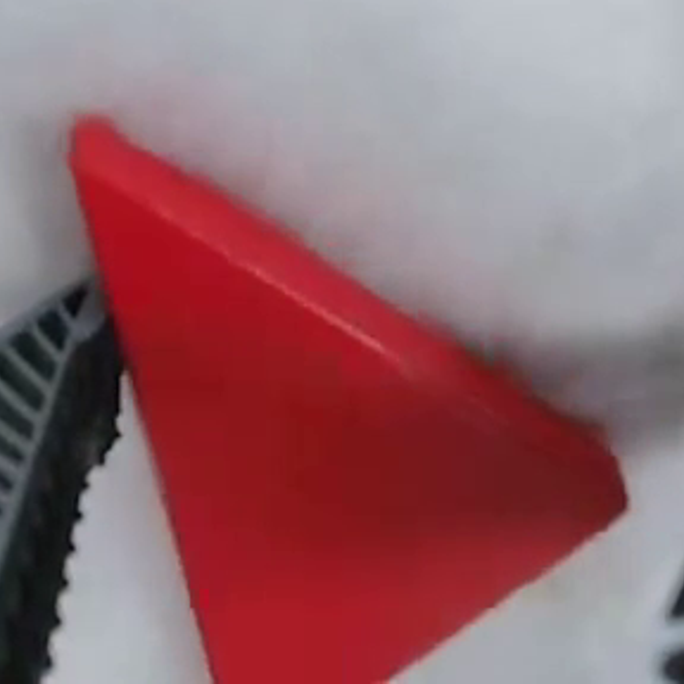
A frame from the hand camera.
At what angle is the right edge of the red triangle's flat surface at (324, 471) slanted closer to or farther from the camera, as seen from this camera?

farther by 1°

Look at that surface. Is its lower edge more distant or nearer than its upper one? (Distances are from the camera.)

more distant

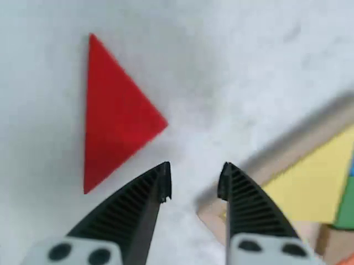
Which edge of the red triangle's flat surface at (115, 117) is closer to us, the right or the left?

right

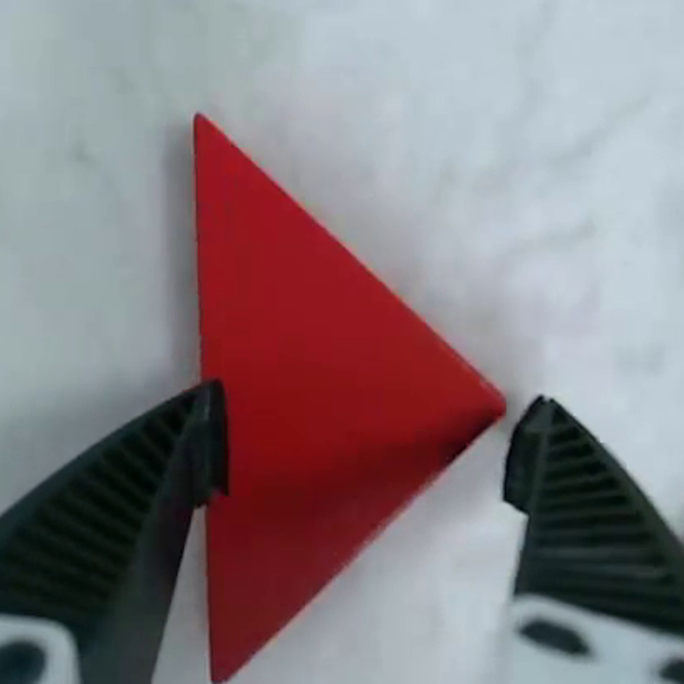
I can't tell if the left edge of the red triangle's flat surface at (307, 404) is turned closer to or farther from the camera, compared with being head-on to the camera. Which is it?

farther

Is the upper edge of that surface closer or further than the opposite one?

closer

